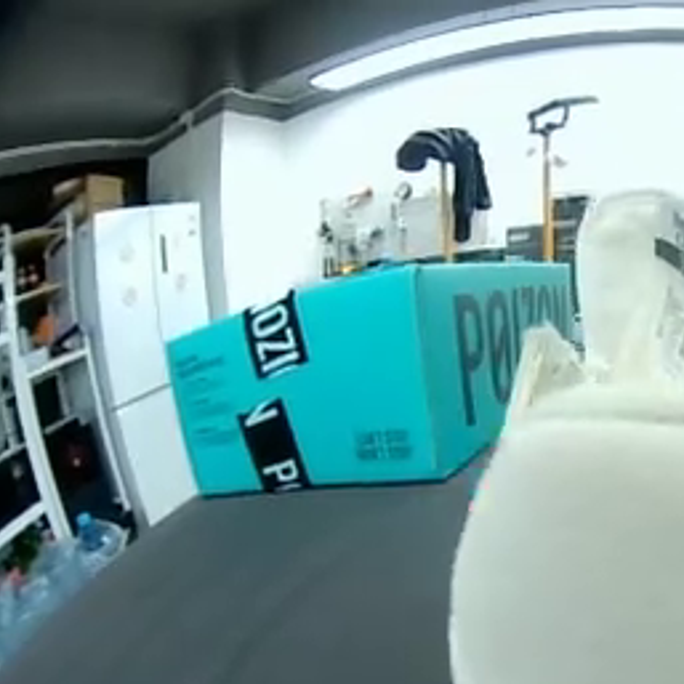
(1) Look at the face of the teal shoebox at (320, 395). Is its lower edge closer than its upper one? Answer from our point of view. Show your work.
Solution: Normal (right, down, forward): [-0.57, 0.16, -0.80]
Result: No.
